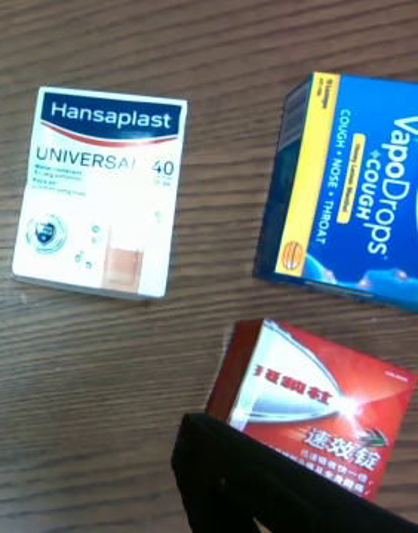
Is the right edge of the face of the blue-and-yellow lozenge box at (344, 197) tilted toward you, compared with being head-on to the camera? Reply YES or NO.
NO
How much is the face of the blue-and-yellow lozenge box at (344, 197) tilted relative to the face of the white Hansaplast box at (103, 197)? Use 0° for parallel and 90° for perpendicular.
3 deg
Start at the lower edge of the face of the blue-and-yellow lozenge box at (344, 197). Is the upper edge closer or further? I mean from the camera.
further
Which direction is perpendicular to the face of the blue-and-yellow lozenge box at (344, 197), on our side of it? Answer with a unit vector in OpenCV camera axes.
(0.31, -0.12, -0.94)
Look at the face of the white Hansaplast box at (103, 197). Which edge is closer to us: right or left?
the left edge
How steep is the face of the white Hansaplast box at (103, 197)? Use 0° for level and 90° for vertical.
2 deg
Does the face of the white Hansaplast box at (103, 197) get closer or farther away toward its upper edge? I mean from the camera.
farther away
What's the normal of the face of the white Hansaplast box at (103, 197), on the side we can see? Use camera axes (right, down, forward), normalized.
(0.36, -0.12, -0.92)
